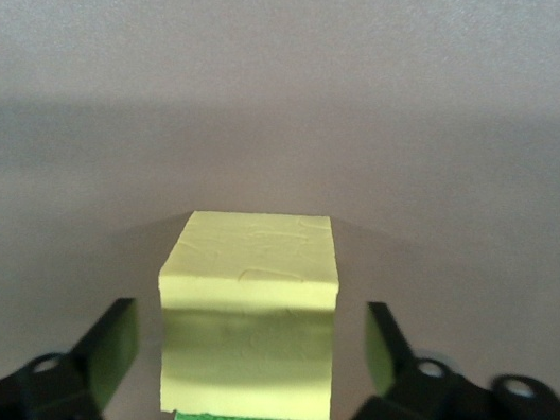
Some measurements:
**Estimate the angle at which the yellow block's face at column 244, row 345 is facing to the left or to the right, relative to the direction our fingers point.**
Left by 1°.

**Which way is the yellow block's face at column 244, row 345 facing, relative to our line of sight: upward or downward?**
Down.

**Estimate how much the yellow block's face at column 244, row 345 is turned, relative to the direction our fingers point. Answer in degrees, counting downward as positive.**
10

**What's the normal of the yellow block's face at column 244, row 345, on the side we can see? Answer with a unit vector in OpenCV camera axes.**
(-0.02, 0.35, -0.94)

